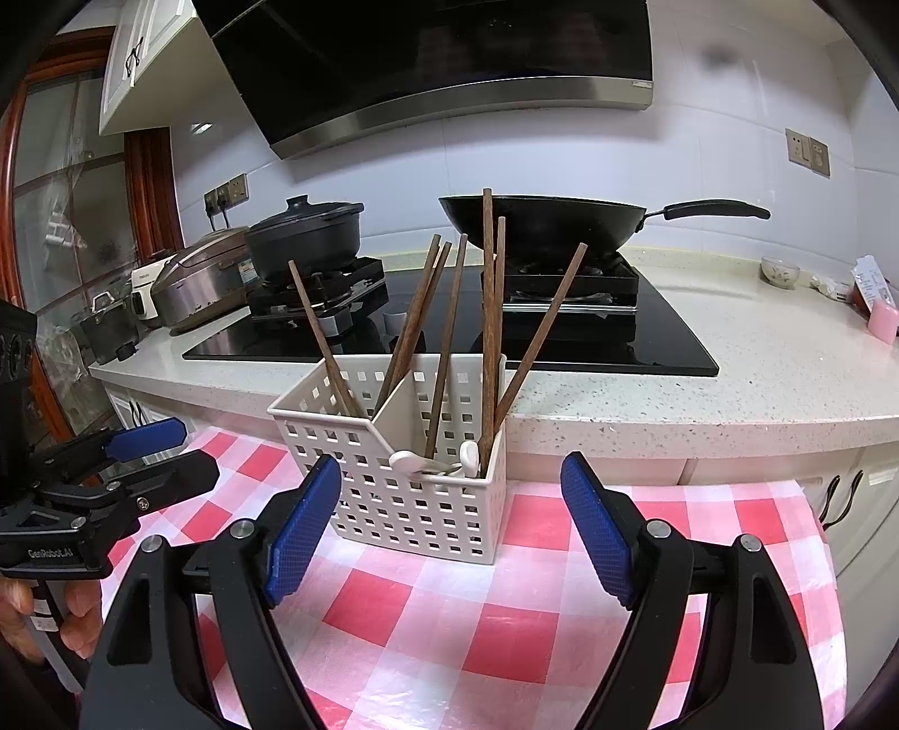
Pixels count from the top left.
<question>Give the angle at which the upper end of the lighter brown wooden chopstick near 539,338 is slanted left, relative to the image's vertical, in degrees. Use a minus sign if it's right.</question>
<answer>-27</answer>
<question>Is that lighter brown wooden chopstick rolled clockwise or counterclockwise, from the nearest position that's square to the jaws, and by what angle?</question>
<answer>24° clockwise</answer>
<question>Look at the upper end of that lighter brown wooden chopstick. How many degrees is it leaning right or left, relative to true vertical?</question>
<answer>29° right</answer>
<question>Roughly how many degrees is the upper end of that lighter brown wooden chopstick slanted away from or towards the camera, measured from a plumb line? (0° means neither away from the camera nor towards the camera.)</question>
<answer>20° away</answer>
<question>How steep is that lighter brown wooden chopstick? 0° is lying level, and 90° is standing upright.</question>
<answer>56°</answer>
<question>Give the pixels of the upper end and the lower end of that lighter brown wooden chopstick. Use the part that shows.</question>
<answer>584,243 and 490,431</answer>
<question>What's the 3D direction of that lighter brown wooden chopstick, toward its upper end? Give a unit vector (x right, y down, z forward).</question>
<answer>(0.41, -0.88, -0.24)</answer>
